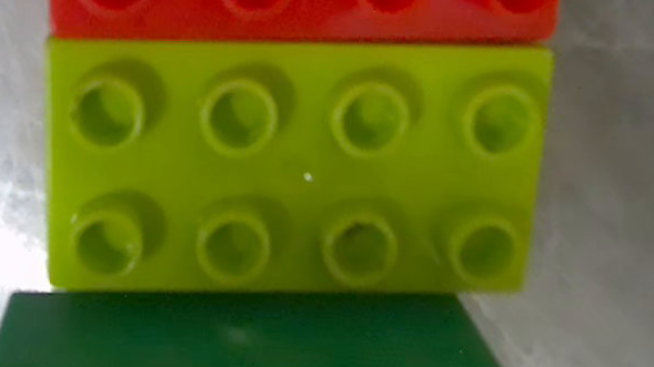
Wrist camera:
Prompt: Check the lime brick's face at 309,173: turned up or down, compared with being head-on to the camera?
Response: down

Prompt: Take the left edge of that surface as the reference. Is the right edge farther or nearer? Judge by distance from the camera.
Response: farther

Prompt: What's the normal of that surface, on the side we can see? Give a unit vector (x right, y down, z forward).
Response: x=0.21, y=0.36, z=-0.91

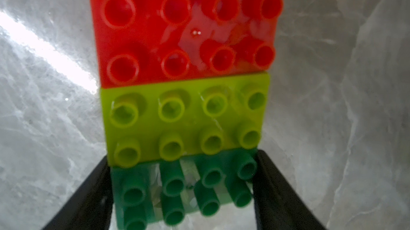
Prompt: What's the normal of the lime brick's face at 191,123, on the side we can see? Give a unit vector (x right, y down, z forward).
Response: x=0.30, y=0.54, z=-0.79

